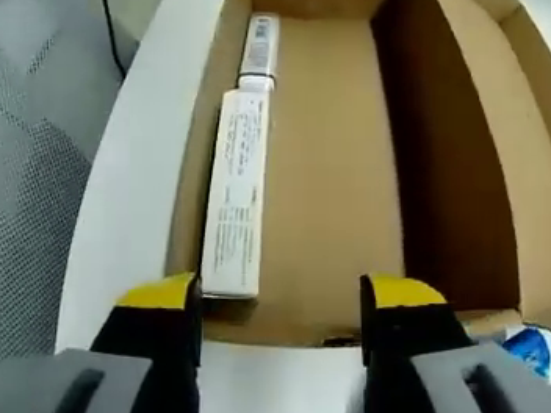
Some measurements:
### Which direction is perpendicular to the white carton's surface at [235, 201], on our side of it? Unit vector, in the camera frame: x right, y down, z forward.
x=0.02, y=-0.33, z=-0.95

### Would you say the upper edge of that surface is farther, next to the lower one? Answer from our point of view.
Yep

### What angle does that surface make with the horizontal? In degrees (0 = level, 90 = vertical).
3 deg

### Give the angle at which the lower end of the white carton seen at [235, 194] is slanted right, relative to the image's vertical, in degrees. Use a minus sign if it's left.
-4

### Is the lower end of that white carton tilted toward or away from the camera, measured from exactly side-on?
Toward the camera

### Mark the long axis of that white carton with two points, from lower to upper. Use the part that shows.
[229, 298] and [244, 90]

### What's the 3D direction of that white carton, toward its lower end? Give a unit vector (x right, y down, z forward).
x=-0.02, y=0.95, z=-0.32

